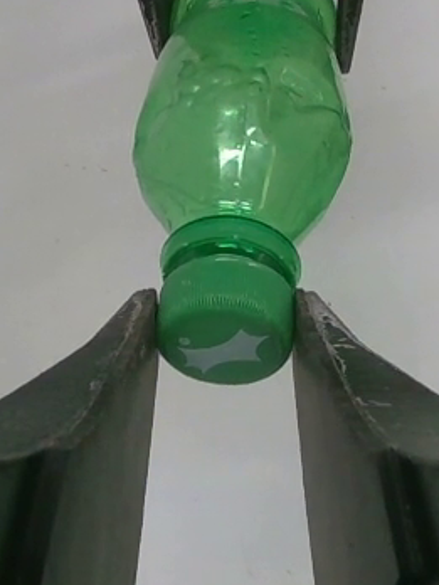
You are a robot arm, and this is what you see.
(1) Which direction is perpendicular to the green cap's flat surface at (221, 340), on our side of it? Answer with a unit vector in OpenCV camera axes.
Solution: [-0.03, 0.65, -0.76]
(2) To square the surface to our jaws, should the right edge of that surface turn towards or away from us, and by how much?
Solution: Turn it away from us by 1 deg.
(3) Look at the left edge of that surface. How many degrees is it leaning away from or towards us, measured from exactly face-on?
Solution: Away from us by 2 deg.
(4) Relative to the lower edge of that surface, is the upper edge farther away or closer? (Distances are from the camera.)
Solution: Closer.
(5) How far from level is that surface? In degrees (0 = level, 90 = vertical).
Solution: 37 deg.
